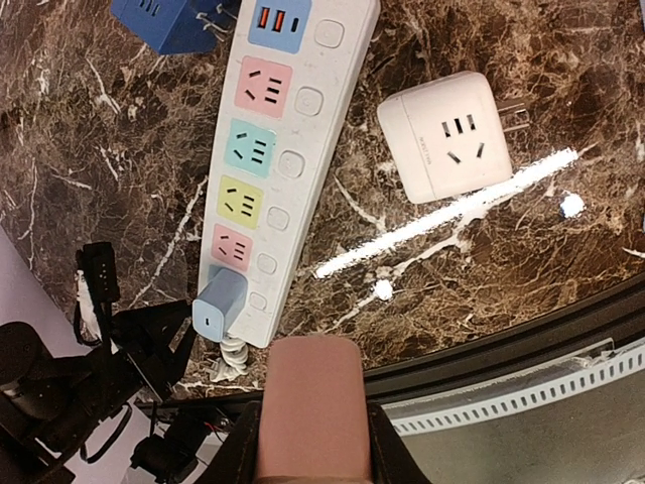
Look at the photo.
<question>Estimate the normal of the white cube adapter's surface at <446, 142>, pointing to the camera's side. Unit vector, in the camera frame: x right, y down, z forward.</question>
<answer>x=-0.28, y=0.48, z=-0.83</answer>
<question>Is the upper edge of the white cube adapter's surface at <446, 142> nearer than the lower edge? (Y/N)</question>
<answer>Y</answer>
